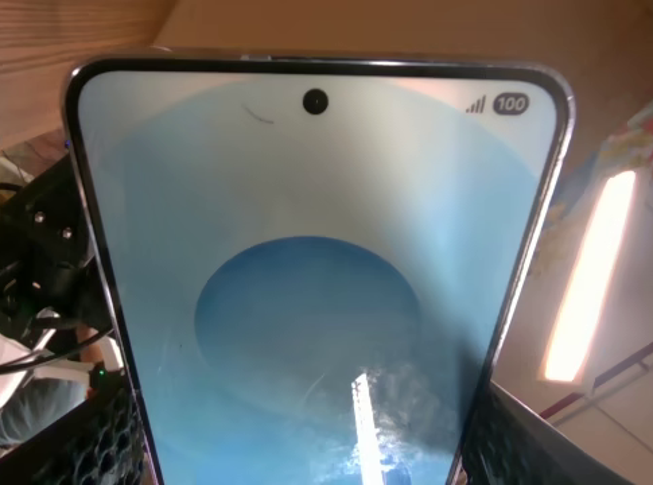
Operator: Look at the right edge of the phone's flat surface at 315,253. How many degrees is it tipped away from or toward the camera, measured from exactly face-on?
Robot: 1° away from the camera.
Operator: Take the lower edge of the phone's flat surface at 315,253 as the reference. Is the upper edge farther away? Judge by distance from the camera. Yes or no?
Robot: No.
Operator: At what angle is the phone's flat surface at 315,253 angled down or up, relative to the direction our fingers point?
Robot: 2° down.
